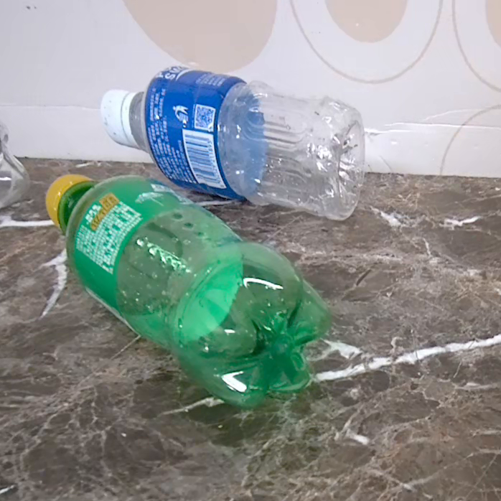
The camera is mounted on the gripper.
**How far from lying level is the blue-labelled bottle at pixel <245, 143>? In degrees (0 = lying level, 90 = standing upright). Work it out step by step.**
Ends: right <364, 170>; left <101, 110>
Axis, left to right (right, down, forward): (0.91, 0.14, -0.39)
Up: (-0.16, -0.84, -0.52)
Result: 3 degrees

